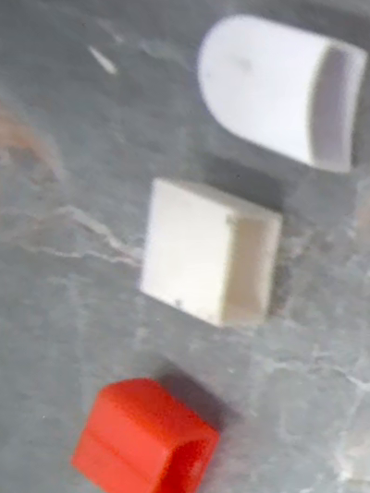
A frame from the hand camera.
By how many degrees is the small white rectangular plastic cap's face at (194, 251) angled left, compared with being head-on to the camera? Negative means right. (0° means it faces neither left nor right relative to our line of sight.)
54

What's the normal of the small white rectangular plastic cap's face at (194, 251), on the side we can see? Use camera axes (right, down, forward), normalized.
(-0.82, 0.03, -0.57)

